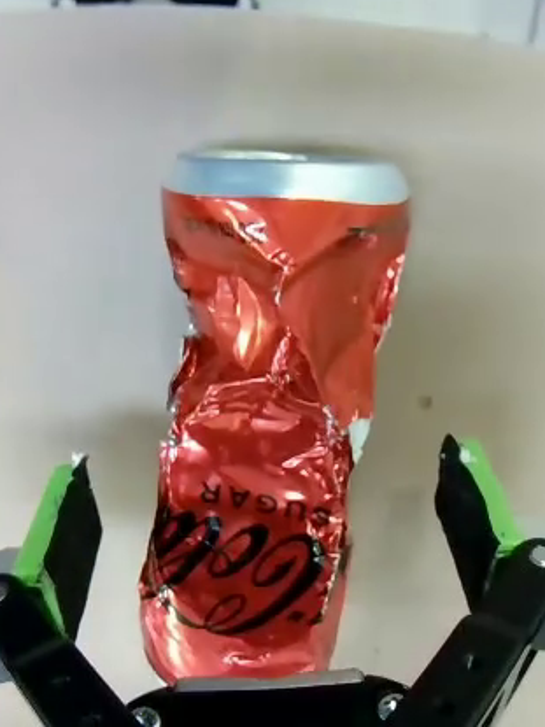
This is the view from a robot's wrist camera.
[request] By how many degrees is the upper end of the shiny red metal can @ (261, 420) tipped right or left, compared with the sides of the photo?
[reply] Right by 8°.
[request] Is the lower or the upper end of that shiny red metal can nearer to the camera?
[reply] Upper.
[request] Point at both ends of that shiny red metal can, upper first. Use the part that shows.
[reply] (297, 150) and (221, 689)
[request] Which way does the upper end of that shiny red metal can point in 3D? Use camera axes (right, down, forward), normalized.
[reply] x=0.13, y=-0.95, z=-0.28
